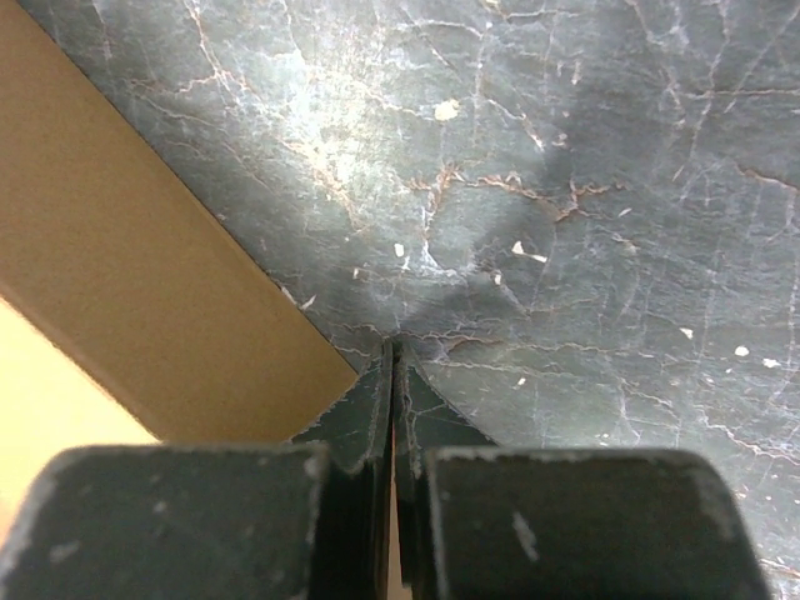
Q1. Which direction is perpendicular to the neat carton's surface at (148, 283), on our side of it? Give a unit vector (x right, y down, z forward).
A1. [0.77, -0.47, -0.43]

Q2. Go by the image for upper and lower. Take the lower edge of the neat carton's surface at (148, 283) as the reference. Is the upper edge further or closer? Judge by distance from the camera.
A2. Further.

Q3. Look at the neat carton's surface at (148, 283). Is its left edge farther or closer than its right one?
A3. Closer.

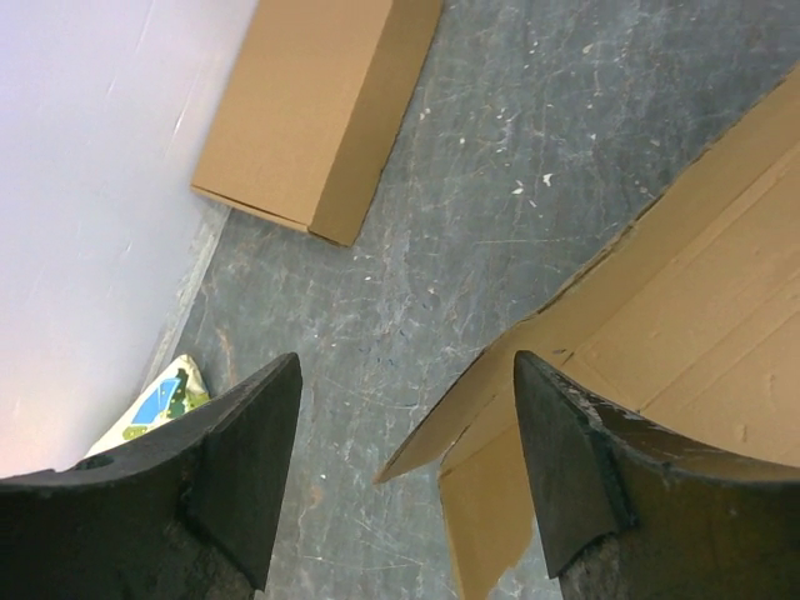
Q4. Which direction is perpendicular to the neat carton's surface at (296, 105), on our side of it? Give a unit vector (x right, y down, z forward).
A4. [-0.49, -0.14, -0.86]

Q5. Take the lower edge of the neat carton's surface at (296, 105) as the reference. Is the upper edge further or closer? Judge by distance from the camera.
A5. Further.

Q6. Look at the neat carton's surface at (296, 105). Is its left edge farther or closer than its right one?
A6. Farther.

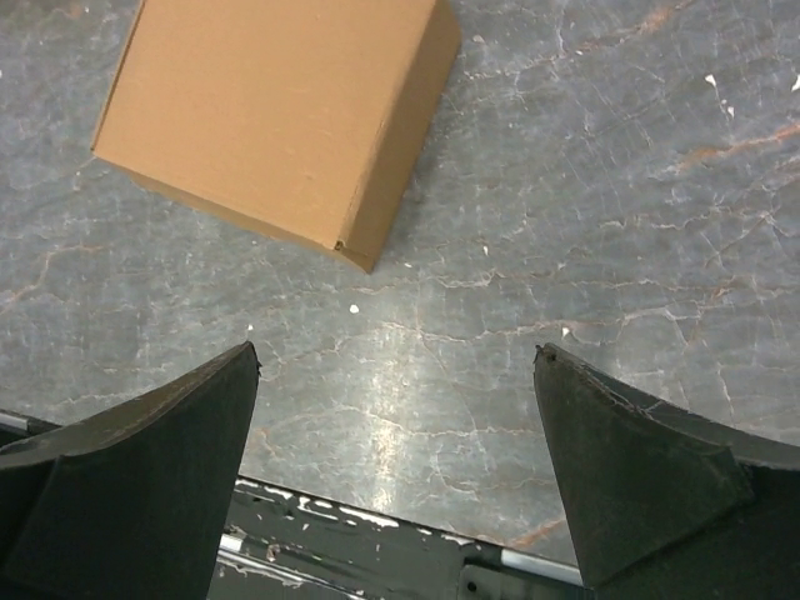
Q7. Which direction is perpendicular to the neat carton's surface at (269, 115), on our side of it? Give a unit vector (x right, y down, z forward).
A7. [-0.33, -0.07, -0.94]

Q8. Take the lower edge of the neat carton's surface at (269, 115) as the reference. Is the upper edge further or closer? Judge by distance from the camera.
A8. Further.

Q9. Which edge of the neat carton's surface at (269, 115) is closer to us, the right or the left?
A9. Right.

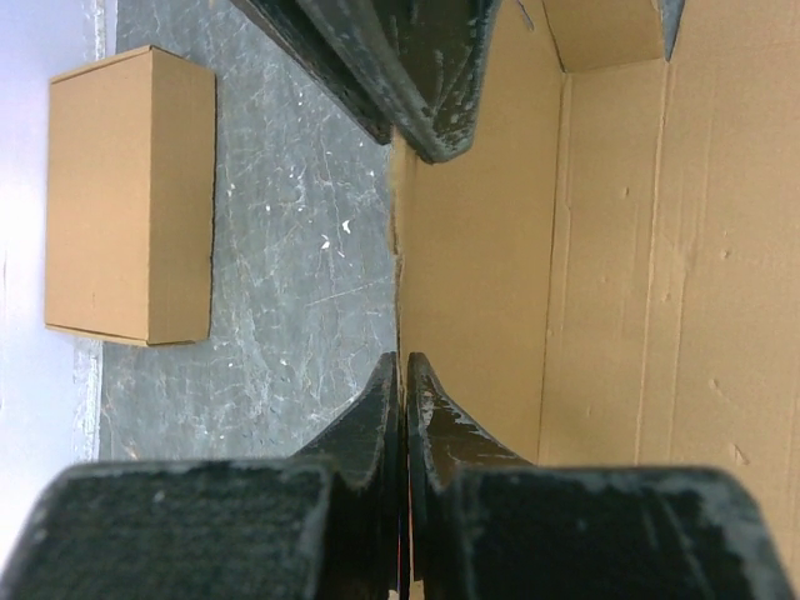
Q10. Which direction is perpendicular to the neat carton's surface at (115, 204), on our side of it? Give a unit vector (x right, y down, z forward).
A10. [-0.50, 0.02, -0.86]

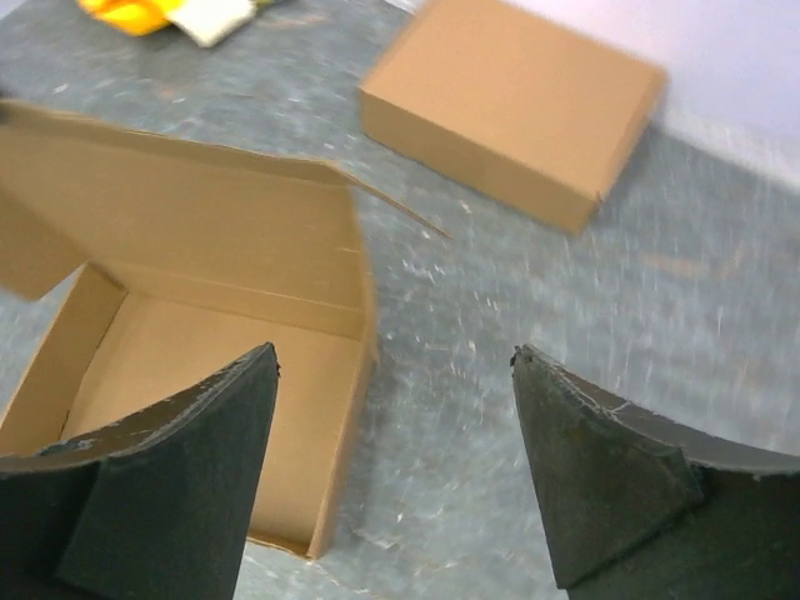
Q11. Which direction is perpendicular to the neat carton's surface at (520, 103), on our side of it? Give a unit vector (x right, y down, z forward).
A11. [-0.01, -0.36, -0.93]

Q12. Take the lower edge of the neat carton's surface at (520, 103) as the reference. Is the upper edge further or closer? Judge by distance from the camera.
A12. Further.

